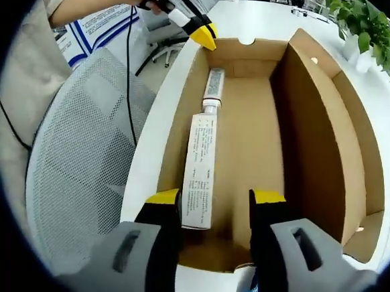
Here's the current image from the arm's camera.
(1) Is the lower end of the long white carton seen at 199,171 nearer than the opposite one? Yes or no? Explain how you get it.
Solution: Ends: lower 195,229; upper 204,113
Axis, upper to lower (right, down, forward): x=-0.10, y=0.92, z=-0.38
Result: yes
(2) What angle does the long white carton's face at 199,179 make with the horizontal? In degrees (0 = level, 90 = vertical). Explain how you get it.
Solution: Normal (right, down, forward): x=-0.18, y=-0.40, z=-0.90
Up: x=-0.24, y=-0.41, z=-0.88
Result: 4°
